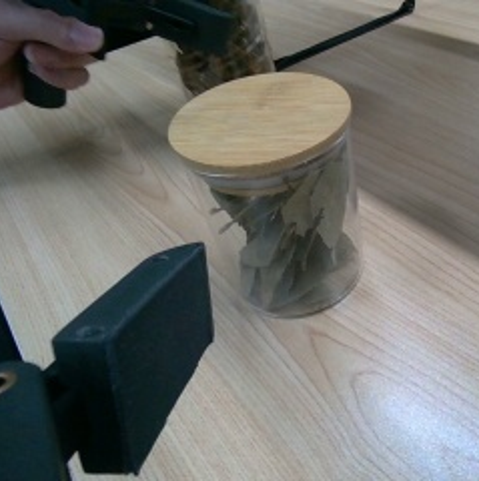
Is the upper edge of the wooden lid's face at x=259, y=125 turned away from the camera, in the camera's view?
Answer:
Yes.
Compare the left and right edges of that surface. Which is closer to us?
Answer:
The right edge.
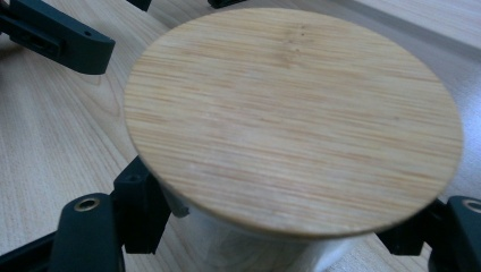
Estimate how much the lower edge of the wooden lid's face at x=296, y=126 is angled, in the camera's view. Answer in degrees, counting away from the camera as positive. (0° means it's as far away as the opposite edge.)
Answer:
-42
